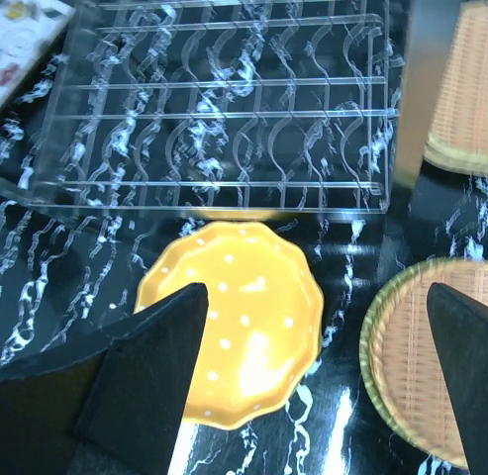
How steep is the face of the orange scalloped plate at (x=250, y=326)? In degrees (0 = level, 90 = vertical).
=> 5 degrees
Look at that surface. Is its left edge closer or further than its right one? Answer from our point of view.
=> Further
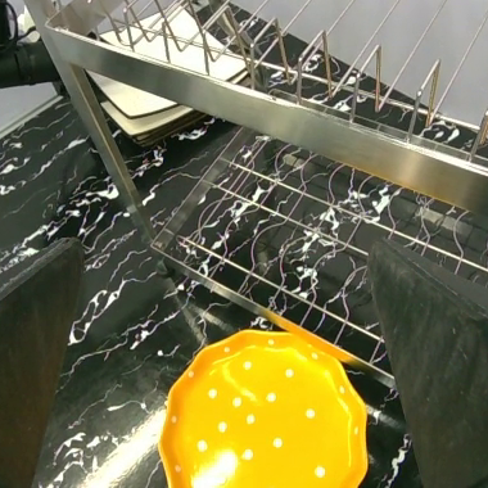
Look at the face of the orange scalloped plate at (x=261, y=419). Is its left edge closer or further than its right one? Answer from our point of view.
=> Further
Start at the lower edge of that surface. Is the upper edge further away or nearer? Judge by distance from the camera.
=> Further away
